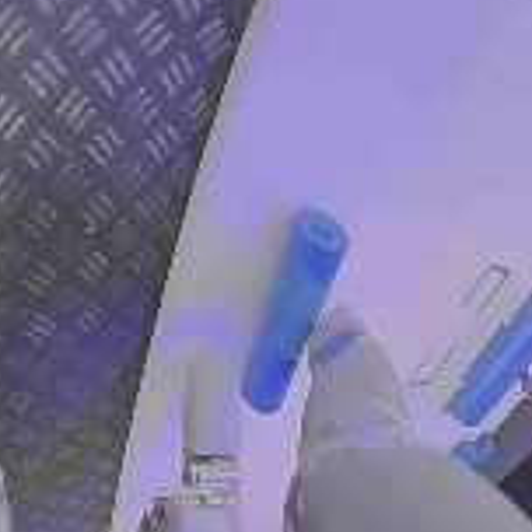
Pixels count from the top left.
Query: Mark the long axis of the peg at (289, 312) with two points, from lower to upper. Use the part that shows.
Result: (252, 408) and (327, 216)
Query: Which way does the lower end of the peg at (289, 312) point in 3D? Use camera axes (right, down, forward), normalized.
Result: [-0.34, 0.79, 0.51]
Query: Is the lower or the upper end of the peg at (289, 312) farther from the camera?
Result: Lower.
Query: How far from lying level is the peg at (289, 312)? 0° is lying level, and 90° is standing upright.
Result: 1 degree.
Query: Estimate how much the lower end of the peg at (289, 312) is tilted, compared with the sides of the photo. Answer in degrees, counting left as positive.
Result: 22
